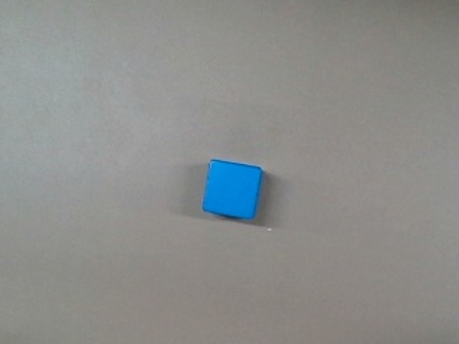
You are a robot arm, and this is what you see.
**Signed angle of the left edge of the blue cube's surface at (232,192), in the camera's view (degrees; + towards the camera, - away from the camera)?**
-5

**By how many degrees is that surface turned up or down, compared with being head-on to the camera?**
1° up

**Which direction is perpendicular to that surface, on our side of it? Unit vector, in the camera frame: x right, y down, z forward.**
(-0.09, -0.05, -0.99)

